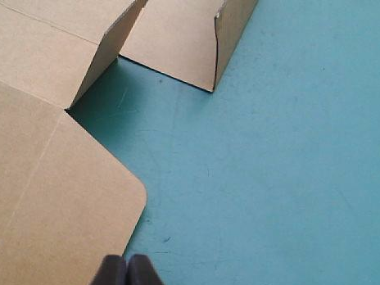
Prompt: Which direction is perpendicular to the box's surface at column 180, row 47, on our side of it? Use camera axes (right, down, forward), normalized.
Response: x=0.11, y=-0.40, z=-0.91

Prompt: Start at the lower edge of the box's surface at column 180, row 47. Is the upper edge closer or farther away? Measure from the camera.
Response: Farther away.

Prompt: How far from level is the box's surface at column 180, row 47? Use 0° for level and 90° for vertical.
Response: 1°.

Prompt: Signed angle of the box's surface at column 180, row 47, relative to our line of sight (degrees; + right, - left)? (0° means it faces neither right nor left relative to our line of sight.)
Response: 5

